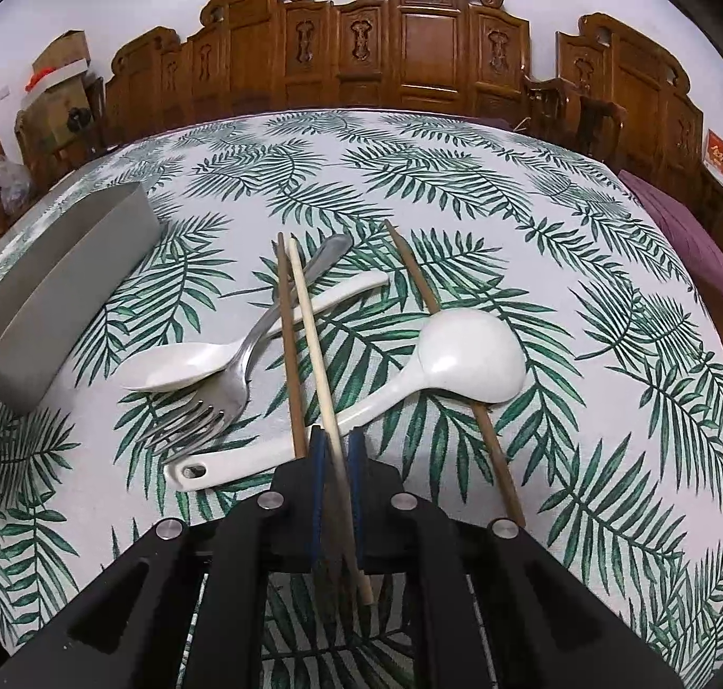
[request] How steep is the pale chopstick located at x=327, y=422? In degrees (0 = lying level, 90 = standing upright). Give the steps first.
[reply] Ends: lower x=365, y=605; upper x=294, y=236
Axis, upper to lower (right, down, forward): x=0.23, y=0.80, z=-0.56
Up: x=-0.01, y=-0.61, z=-0.79
Result: 3 deg.
